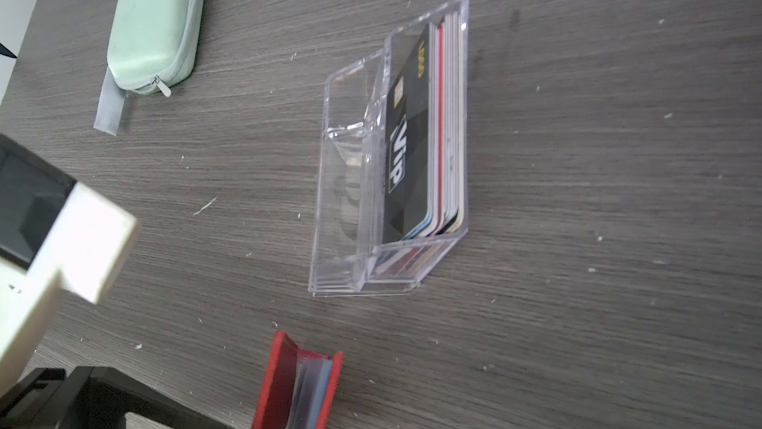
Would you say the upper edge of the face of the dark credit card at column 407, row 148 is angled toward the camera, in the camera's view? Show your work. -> Normal (right, down, forward): [-0.82, -0.23, -0.52]
Result: no
